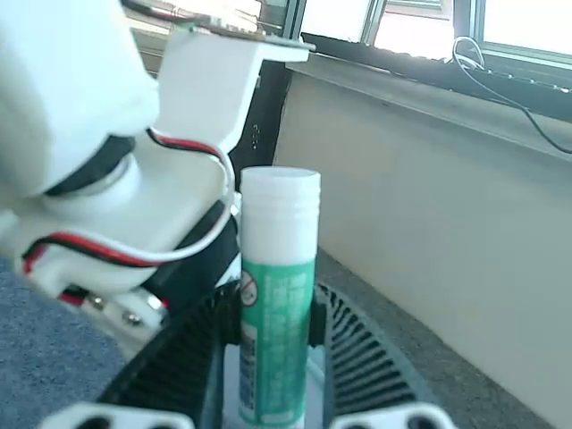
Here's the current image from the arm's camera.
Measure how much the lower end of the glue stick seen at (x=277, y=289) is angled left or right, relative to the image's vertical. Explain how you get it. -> Ends: lower (x=267, y=428); upper (x=285, y=167)
Result: 4° left
